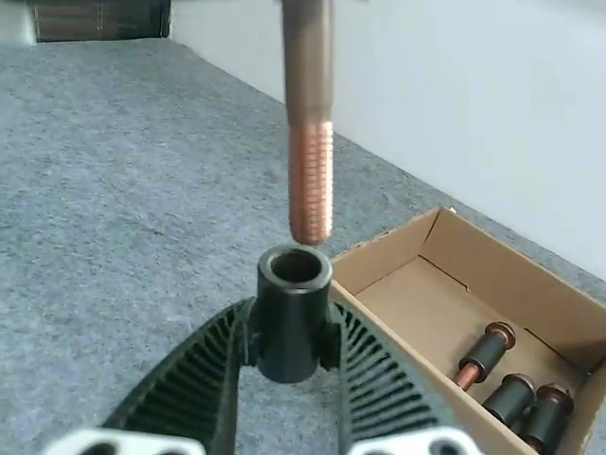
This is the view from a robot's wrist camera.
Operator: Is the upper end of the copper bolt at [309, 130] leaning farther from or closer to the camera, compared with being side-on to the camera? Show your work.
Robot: Ends: upper [306, 0]; lower [311, 244]
Axis, lower to upper (right, down, forward): (-0.03, -0.93, -0.37)
Result: Closer to the camera.
